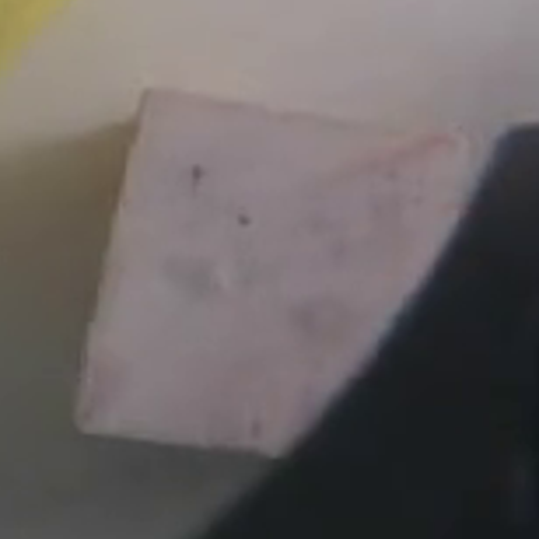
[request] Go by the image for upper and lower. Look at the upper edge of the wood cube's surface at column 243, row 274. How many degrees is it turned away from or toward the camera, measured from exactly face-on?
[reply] Toward by 1°
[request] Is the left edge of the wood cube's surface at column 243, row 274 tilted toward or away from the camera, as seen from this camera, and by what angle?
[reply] Toward by 2°
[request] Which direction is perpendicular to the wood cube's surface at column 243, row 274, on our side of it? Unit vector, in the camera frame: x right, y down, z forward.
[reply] [0.05, 0.01, -1.00]
